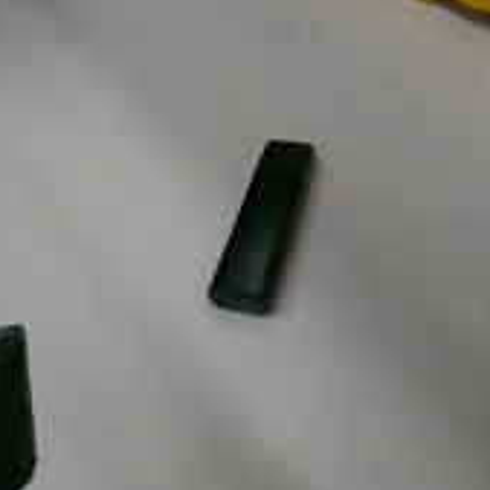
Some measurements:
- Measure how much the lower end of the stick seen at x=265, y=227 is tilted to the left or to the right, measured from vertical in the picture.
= 21 degrees to the left.
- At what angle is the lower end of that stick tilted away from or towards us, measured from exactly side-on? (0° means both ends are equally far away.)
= 38 degrees towards us.
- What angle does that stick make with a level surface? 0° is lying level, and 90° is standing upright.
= 1 degree.
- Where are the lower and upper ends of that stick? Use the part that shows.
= x=232, y=312 and x=298, y=140
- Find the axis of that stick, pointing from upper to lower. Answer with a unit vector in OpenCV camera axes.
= x=-0.30, y=0.77, z=-0.57
